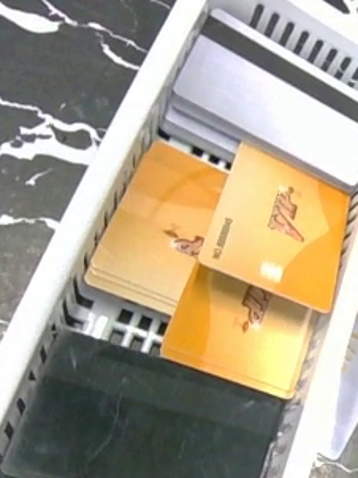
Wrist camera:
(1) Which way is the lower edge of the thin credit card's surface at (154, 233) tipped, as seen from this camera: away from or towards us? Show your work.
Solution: Normal (right, down, forward): (0.17, -0.44, -0.88)
Result: towards us
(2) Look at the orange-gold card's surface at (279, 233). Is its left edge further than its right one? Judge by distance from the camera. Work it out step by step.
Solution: Normal (right, down, forward): (0.27, -0.65, -0.71)
Result: no
